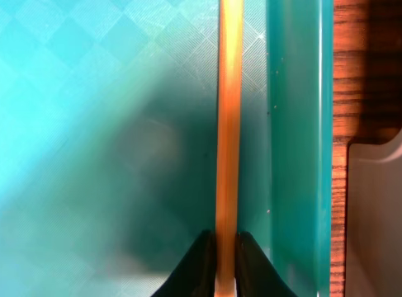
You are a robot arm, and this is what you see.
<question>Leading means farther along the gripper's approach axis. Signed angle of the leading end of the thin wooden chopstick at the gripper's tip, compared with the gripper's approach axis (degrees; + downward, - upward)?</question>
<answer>-72</answer>
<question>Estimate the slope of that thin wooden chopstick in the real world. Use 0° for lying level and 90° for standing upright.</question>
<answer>1 degree</answer>
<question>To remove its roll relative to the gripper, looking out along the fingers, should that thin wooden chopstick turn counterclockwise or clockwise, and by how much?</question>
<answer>turn it counterclockwise by 1 degree</answer>
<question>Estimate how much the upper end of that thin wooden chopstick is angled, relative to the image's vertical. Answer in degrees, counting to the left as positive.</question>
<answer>-1</answer>
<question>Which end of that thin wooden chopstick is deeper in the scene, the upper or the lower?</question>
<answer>the lower end</answer>
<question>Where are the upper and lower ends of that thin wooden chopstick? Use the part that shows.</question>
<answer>(232, 0) and (225, 296)</answer>
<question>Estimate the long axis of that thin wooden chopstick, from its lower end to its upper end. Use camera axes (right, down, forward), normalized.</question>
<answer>[0.01, -0.99, -0.12]</answer>
